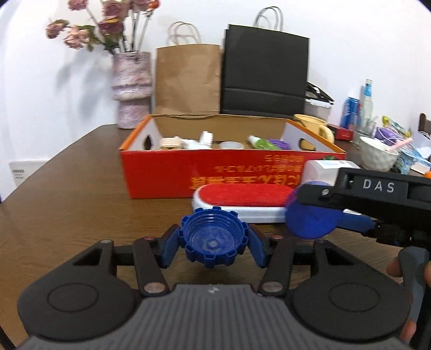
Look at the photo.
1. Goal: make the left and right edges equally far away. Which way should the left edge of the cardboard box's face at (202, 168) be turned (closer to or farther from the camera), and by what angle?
turn it 5° farther from the camera
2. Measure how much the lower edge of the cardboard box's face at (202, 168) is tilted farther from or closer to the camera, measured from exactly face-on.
29° farther
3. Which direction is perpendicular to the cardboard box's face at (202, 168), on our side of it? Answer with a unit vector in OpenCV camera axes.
(0.13, 0.51, -0.85)
